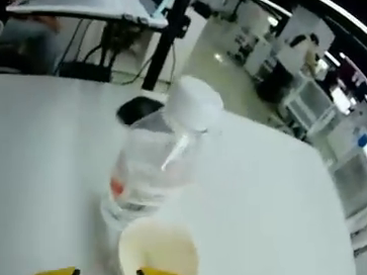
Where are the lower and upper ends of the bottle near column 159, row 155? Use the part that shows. column 108, row 225 and column 206, row 83
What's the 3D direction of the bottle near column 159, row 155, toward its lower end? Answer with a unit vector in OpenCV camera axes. (-0.53, 0.74, 0.40)
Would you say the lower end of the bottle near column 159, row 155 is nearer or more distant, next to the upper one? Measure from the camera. more distant
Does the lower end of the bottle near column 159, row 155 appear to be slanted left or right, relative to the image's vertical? left
